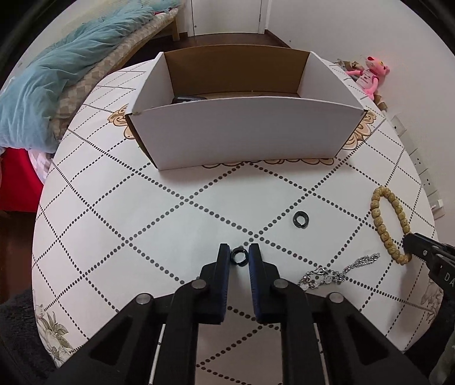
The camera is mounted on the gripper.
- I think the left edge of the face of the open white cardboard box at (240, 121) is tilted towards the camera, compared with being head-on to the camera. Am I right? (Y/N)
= Y
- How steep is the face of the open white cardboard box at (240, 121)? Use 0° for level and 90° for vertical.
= 89 degrees
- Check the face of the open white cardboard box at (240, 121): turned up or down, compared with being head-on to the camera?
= Down
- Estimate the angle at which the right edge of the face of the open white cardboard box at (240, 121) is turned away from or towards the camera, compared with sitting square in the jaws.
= 8 degrees away
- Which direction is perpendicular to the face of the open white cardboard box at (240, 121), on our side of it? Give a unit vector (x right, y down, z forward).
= (0.11, 0.90, -0.42)
